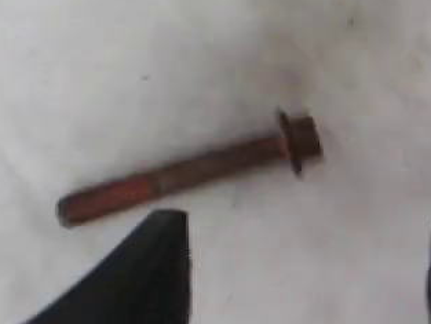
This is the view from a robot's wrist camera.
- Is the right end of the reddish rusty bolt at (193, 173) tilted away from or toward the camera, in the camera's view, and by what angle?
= toward by 4°
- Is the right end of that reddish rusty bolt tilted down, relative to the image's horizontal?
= no
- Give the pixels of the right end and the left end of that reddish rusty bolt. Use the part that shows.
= (318, 135) and (57, 215)
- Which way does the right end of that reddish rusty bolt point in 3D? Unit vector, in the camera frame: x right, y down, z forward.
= (0.96, -0.28, -0.03)
